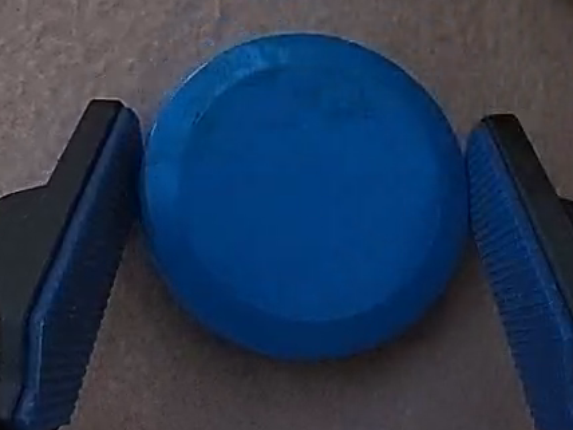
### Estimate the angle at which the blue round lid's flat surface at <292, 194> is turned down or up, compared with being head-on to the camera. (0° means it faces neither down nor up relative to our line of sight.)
1° up

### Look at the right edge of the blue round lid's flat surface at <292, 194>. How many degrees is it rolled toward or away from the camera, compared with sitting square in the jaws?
5° away

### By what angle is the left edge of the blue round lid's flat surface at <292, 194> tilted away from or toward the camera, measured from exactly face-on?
5° toward

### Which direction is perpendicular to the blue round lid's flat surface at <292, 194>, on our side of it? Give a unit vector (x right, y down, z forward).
x=0.09, y=0.00, z=-1.00

